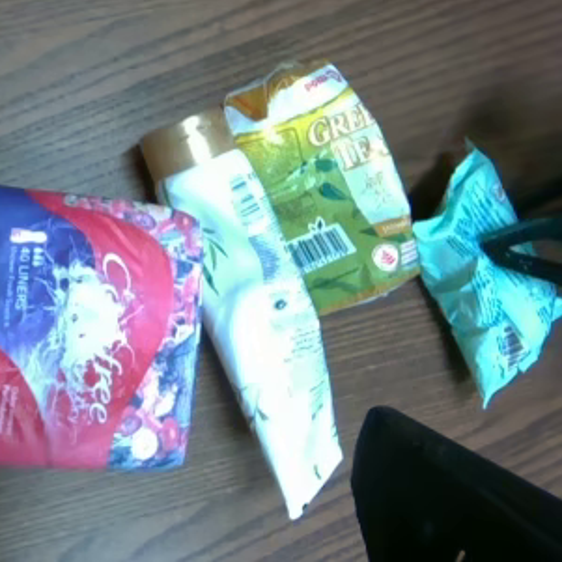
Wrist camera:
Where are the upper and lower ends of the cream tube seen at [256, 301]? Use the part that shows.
[192, 116] and [328, 511]
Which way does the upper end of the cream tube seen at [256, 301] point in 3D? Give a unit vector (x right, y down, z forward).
[-0.29, -0.94, -0.15]
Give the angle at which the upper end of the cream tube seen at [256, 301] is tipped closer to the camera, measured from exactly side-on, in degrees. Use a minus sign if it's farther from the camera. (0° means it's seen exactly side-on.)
11
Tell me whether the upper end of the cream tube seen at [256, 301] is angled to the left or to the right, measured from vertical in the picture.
to the left
